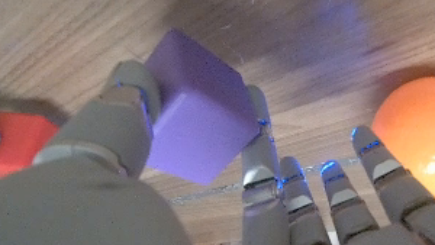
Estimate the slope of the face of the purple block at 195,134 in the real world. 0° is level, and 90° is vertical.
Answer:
26 degrees
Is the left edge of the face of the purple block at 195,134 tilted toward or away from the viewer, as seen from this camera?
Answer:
toward
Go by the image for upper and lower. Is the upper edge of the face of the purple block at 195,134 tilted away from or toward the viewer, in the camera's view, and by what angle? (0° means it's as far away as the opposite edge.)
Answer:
43 degrees toward
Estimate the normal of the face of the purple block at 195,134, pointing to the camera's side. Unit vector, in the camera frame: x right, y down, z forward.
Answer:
(0.15, 0.65, -0.74)
